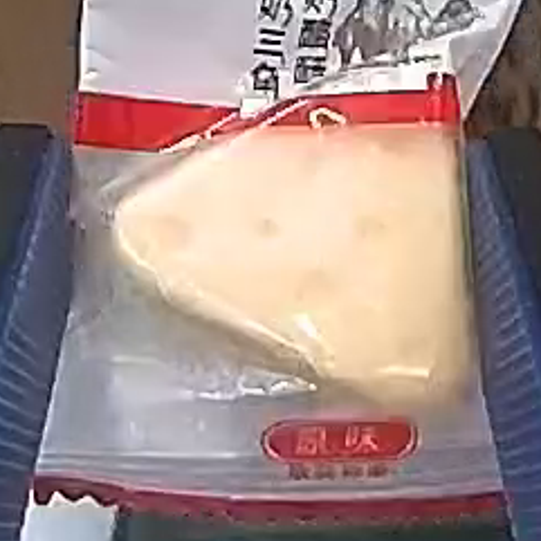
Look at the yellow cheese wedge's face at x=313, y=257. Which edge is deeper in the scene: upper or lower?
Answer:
Upper
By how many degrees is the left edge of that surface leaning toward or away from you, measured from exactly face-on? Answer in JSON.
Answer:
{"direction": "none", "degrees": 0}
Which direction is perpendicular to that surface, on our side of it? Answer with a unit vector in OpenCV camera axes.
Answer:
[-0.03, -0.31, -0.95]
